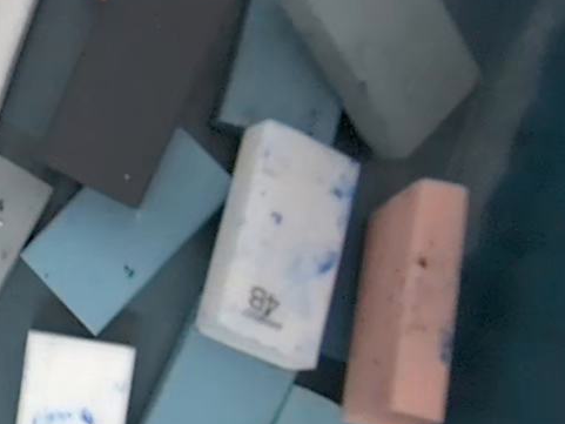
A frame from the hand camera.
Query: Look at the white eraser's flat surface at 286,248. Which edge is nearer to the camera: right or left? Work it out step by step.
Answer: Normal (right, down, forward): [0.57, -0.19, -0.80]
Result: the left edge
